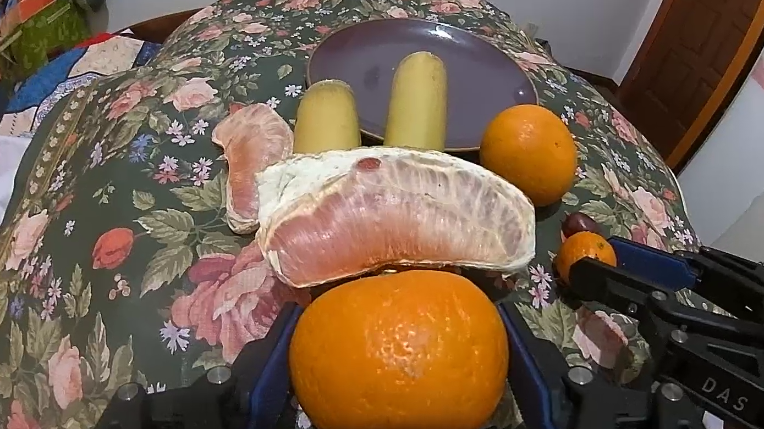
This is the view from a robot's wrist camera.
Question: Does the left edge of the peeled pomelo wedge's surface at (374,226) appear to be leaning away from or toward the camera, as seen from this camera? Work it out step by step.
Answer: Normal (right, down, forward): (0.18, -0.28, -0.94)
Result: Toward

